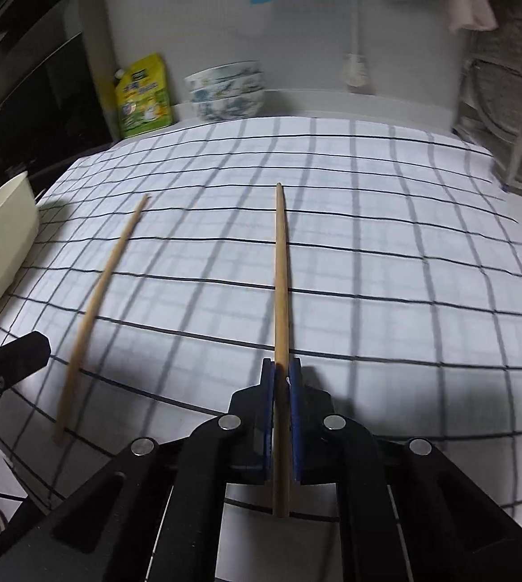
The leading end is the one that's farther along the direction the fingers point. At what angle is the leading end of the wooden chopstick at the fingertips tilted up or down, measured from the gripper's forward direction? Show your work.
Ends: upper (280,183); lower (282,517)
Axis, lower to upper (right, down, forward): (0.04, -0.79, 0.62)
Fingers: (0.06, -0.20, 0.98)
Result: Up by 40 degrees

